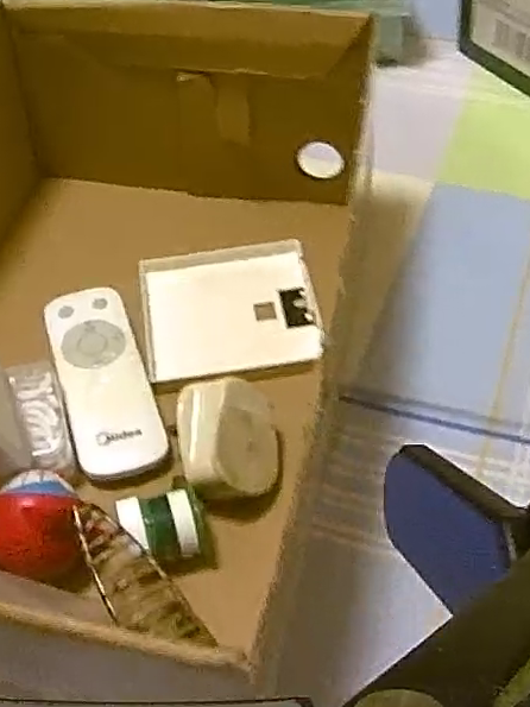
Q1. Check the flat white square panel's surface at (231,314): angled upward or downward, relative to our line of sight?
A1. up

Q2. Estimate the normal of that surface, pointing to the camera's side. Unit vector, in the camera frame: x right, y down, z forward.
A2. (0.00, -0.67, -0.74)

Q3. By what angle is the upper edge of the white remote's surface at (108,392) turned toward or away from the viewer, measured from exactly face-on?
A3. away by 38°

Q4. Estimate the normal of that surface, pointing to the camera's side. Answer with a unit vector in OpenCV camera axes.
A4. (0.00, -0.64, -0.77)

